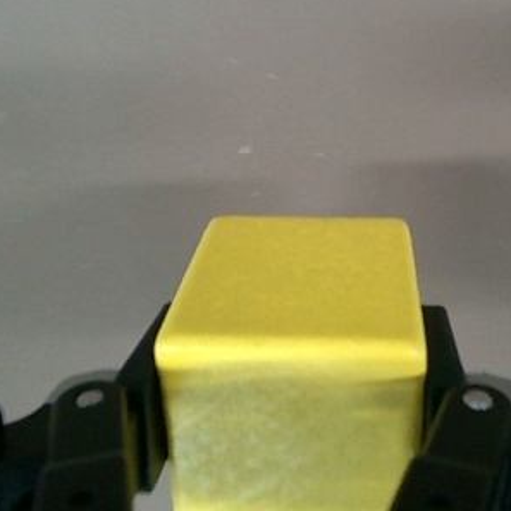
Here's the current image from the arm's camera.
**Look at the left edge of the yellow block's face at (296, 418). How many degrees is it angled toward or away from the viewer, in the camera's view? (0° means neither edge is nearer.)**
Away by 5°

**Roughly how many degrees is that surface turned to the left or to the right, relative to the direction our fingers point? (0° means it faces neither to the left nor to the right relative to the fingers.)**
Left by 1°

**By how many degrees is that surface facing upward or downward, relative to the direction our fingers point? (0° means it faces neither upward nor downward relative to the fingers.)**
Down by 12°

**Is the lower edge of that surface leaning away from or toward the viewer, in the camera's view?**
Away

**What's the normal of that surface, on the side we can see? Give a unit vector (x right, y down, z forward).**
x=-0.13, y=0.52, z=-0.85

